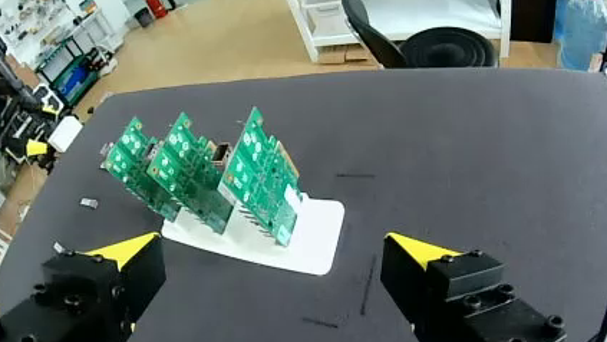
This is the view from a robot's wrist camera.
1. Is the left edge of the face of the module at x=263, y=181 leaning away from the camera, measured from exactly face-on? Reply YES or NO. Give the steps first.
Normal (right, down, forward): (0.91, 0.03, -0.41)
Result: NO
